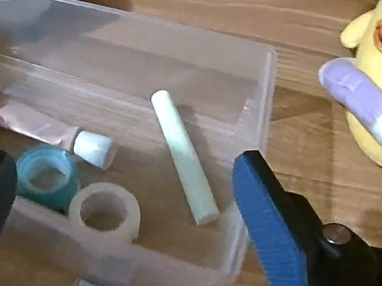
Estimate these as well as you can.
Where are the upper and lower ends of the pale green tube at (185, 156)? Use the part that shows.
(158, 90) and (210, 221)
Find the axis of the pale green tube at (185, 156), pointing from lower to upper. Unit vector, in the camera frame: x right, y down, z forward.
[-0.32, -0.77, 0.55]
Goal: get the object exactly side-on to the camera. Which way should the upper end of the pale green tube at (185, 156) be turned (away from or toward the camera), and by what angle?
turn it toward the camera by 33 degrees
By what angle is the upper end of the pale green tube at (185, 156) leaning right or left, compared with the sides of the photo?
left by 21 degrees
